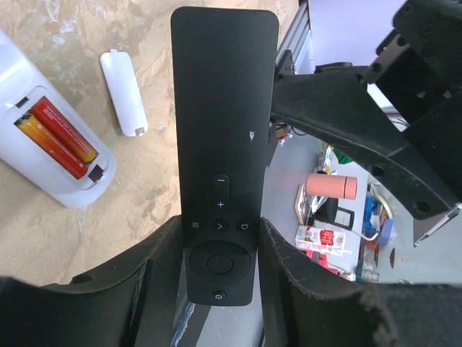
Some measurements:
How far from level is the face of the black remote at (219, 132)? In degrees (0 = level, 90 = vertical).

66°

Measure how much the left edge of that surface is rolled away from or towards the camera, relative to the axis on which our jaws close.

3° away

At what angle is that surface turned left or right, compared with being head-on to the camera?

6° left

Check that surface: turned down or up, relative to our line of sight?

Down

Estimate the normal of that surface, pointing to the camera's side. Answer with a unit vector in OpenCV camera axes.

[-0.05, 0.43, -0.90]

